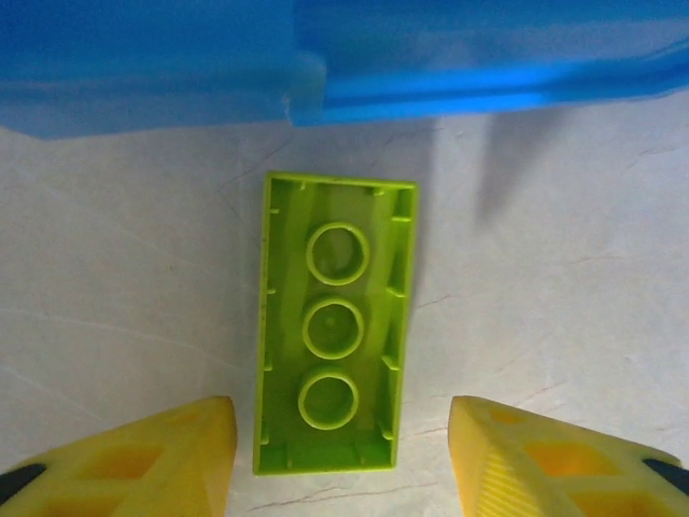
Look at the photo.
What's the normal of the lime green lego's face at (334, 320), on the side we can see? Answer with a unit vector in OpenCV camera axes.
[0.21, 0.12, -0.97]
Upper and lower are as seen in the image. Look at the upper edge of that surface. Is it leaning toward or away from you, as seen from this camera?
Toward
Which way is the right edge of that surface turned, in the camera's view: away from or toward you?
Away
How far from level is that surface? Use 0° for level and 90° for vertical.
1 deg
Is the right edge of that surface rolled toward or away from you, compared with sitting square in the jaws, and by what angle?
11 deg away
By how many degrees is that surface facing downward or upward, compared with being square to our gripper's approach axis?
19 deg up
